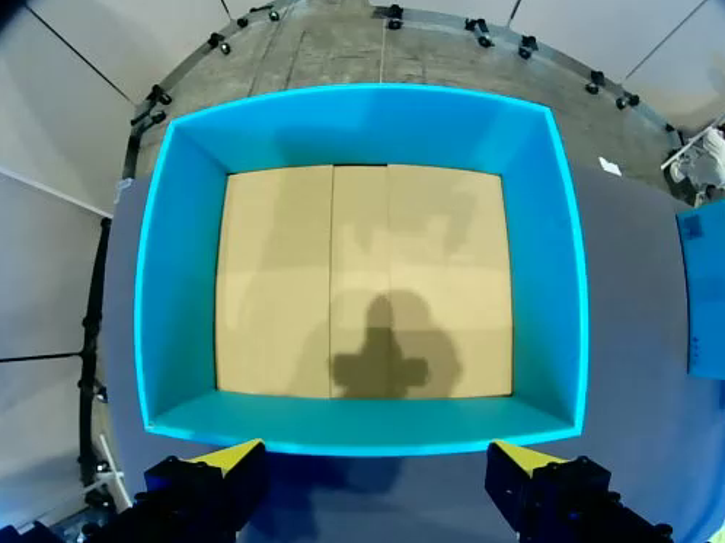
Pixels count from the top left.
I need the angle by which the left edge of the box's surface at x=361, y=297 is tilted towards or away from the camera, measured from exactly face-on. Away by 3 degrees
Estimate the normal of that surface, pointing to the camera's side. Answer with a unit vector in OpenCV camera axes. (-0.04, -0.18, -0.98)
